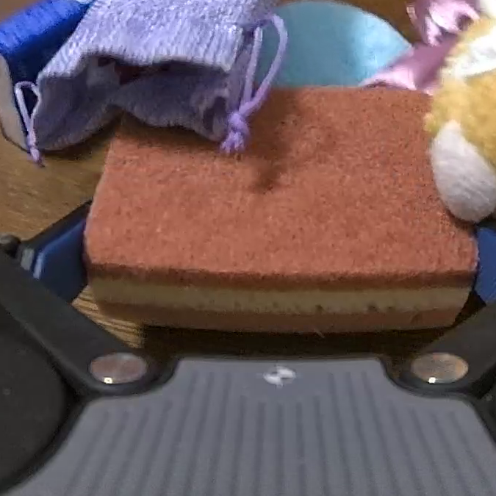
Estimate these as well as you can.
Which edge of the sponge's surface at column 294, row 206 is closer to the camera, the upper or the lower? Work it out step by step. Normal (right, down, forward): [0.00, -0.54, -0.84]
Result: The lower edge
